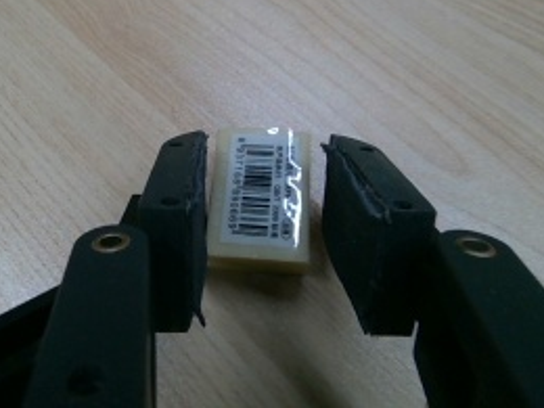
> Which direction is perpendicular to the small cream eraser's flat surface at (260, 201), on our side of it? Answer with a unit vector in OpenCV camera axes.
(0.03, -0.35, -0.94)
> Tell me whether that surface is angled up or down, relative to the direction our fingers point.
Up
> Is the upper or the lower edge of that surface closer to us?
Lower
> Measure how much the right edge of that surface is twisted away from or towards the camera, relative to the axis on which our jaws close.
Towards by 3 deg
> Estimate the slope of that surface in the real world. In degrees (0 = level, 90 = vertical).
1 deg
